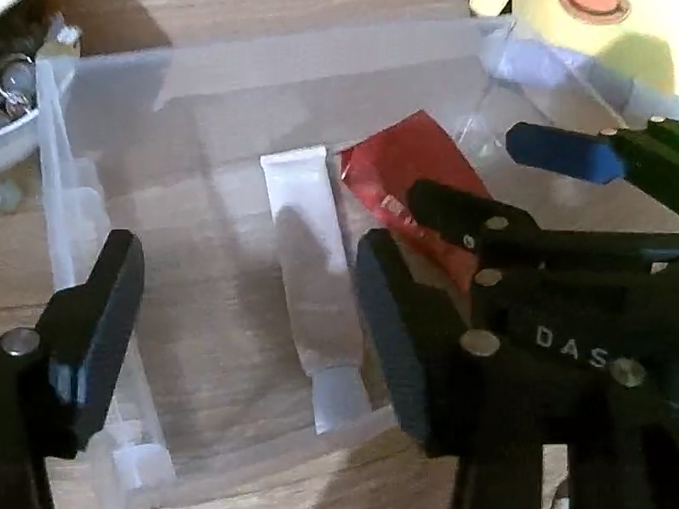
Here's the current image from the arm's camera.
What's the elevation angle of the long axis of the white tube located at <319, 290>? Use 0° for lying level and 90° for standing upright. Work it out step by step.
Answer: Ends: upper <292, 150>; lower <344, 429>
Axis, lower to upper (right, down, forward): (-0.19, -0.81, 0.55)
Up: (0.23, -0.52, -0.83)
Result: 5 degrees
